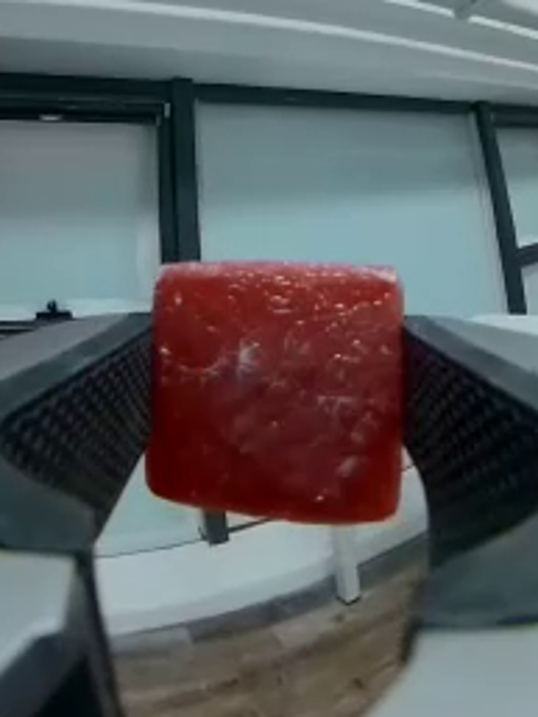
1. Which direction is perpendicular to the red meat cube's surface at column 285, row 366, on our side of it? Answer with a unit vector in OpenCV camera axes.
x=0.09, y=0.13, z=-0.99
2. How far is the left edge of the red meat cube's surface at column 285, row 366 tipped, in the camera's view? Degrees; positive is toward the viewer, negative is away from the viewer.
7
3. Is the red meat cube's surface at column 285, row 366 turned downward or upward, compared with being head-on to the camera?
down
